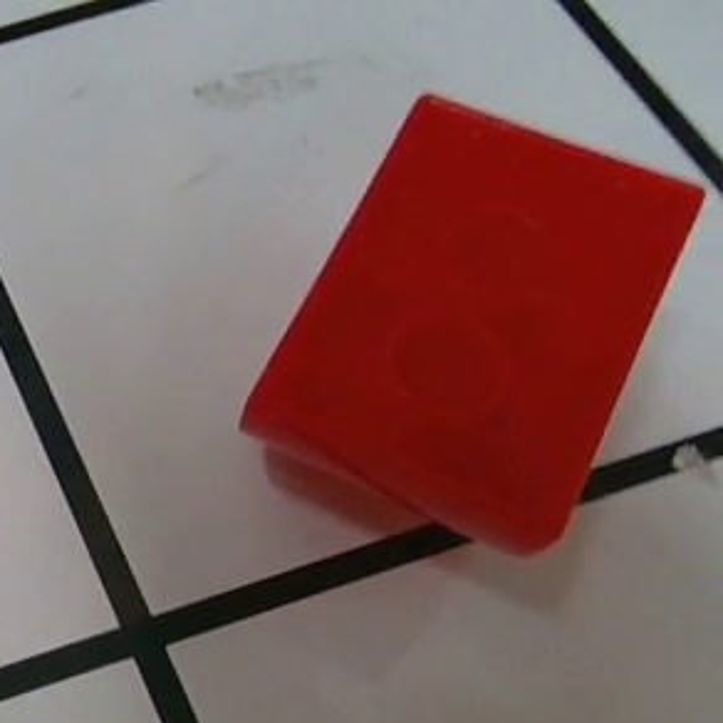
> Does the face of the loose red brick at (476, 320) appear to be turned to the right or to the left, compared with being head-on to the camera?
right
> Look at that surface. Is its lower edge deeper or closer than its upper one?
closer
